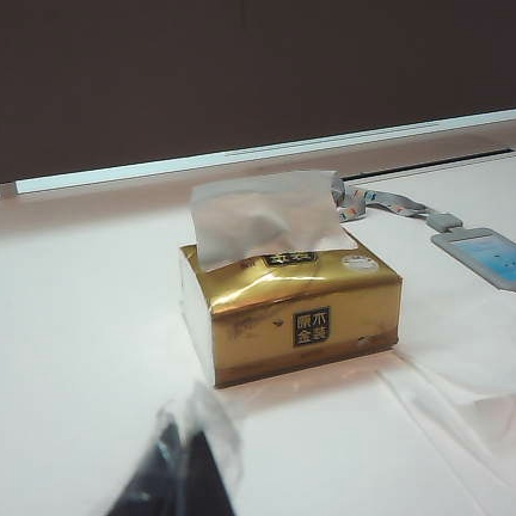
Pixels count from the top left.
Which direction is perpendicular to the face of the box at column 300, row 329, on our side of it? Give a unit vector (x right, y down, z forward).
x=0.34, y=0.42, z=-0.84

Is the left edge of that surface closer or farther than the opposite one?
closer

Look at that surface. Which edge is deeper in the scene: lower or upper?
the lower edge

